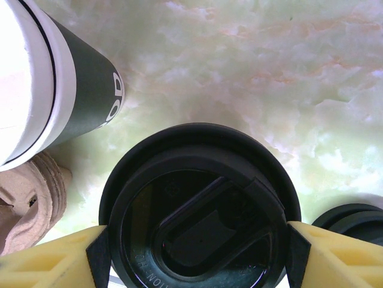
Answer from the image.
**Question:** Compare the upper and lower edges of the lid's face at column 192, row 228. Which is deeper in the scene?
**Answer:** lower

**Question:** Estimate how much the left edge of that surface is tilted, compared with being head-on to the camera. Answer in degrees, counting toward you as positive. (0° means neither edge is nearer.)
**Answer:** -6

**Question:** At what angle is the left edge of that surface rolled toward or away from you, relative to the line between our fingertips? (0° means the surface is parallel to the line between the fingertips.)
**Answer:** 5 deg away

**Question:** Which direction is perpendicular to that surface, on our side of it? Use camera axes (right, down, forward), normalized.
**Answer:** x=-0.09, y=0.19, z=-0.98

